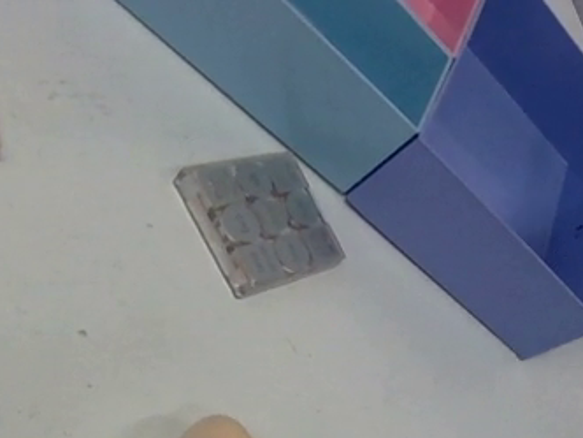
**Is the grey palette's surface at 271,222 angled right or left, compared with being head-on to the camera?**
Right

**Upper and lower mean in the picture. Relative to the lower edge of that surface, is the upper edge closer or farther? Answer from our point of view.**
Farther

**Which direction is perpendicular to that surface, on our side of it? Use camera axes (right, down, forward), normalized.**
(0.50, -0.47, -0.73)

